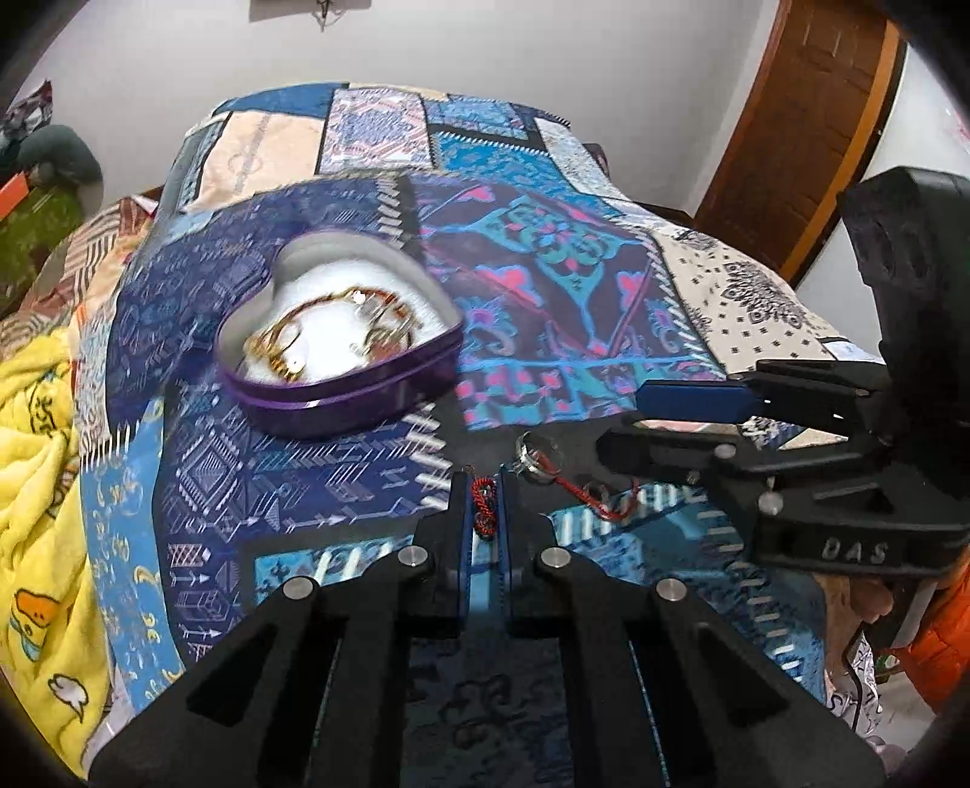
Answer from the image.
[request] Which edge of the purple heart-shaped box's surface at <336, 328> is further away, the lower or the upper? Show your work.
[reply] Normal (right, down, forward): [0.16, -0.58, -0.80]
Result: Upper.
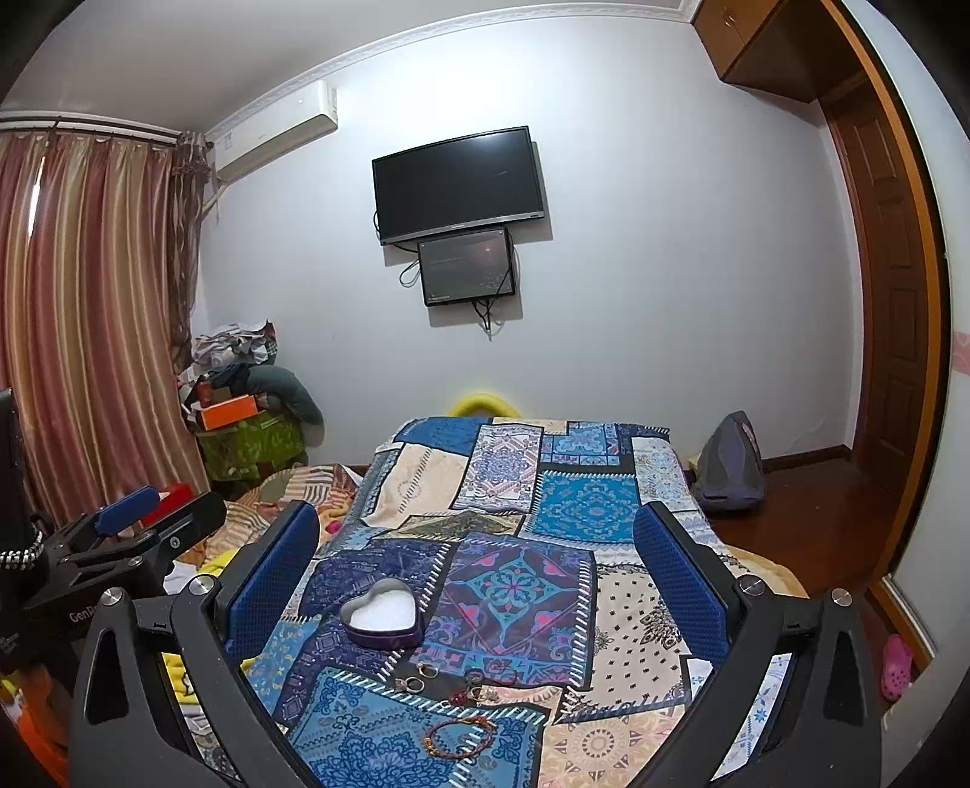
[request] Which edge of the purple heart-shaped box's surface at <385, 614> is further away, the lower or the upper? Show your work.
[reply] Normal (right, down, forward): [-0.13, -0.97, -0.21]
Result: Upper.
